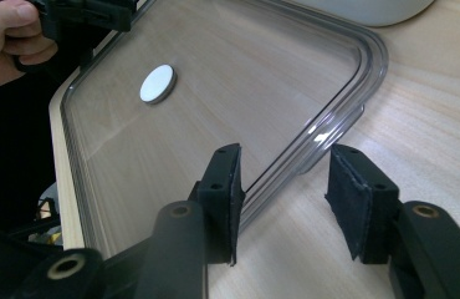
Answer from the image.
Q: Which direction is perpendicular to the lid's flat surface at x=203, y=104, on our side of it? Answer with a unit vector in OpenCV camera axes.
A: [-0.56, -0.41, -0.72]
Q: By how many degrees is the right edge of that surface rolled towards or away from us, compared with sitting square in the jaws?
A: 28 degrees towards us
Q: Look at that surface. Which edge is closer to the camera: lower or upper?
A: The lower edge
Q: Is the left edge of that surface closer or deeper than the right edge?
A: Deeper
